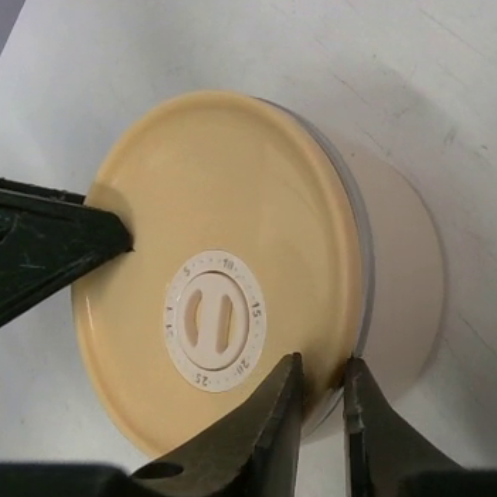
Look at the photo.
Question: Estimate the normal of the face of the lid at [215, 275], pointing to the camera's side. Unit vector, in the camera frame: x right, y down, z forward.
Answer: [-0.65, -0.06, -0.76]

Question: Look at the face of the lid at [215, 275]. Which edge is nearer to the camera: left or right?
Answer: Right

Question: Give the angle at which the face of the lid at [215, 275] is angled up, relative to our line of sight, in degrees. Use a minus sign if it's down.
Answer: 2

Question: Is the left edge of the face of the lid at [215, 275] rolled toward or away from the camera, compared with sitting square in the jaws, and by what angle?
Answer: Away by 30°

